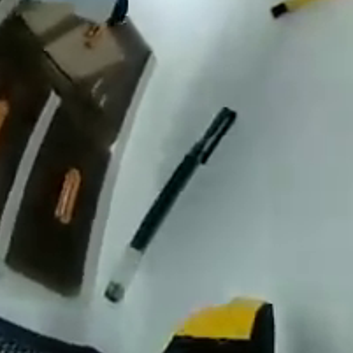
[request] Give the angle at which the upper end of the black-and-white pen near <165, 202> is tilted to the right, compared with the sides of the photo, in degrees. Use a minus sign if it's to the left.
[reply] 33
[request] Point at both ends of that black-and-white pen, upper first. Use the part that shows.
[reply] <231, 109> and <108, 299>
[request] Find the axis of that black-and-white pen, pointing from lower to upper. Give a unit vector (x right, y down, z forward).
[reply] x=0.59, y=-0.80, z=0.06
